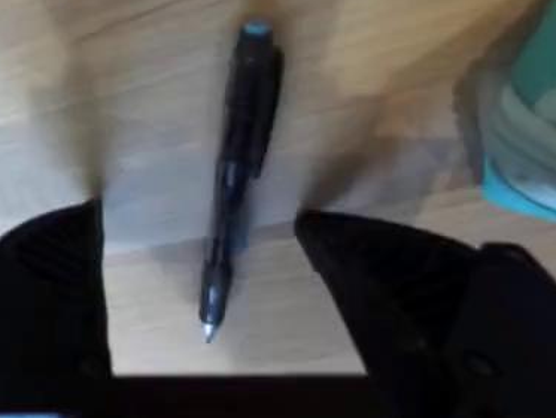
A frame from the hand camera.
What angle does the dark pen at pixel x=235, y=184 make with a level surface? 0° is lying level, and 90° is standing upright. 2°
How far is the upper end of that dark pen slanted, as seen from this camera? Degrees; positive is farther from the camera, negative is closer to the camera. -38
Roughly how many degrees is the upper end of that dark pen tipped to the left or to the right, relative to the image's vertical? Right by 11°
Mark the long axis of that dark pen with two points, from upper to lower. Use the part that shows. x=267, y=22 and x=203, y=340
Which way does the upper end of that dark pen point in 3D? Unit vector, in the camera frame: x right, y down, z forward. [0.20, -0.78, -0.60]
